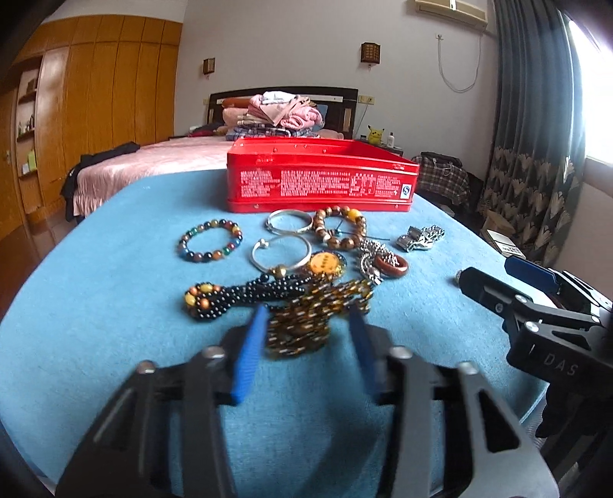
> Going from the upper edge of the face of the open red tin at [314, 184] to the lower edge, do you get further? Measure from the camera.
yep
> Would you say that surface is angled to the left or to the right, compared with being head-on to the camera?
to the right
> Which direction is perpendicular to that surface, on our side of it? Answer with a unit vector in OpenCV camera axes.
[0.21, 0.50, -0.84]
